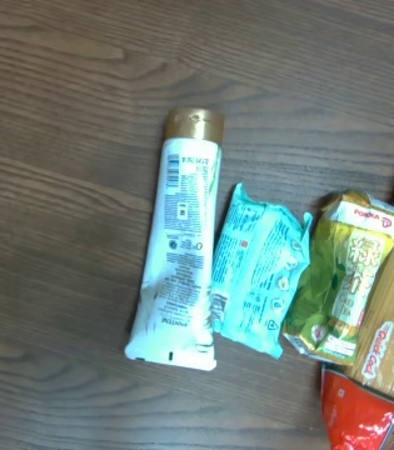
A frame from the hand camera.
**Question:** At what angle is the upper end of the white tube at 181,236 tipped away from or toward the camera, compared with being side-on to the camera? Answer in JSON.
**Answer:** {"direction": "toward", "degrees": 7}

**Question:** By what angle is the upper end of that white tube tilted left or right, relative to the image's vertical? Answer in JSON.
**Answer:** {"direction": "right", "degrees": 6}

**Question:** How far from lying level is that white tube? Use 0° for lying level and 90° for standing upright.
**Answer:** 5°

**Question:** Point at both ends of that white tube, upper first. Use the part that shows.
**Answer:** 194,109 and 168,366

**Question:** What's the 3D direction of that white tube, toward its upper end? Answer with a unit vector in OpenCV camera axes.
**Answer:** x=0.11, y=-0.99, z=-0.08

